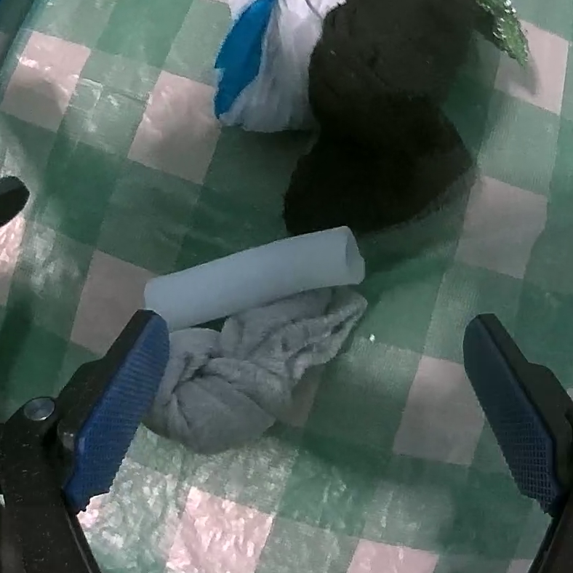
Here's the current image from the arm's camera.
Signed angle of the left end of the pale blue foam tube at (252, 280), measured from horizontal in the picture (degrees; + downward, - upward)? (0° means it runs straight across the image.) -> 17
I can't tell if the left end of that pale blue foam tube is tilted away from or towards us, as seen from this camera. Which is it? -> away from us
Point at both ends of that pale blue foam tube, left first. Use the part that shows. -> (145, 311) and (360, 246)
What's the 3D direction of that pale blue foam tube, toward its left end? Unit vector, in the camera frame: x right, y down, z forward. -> [-0.92, 0.28, 0.26]
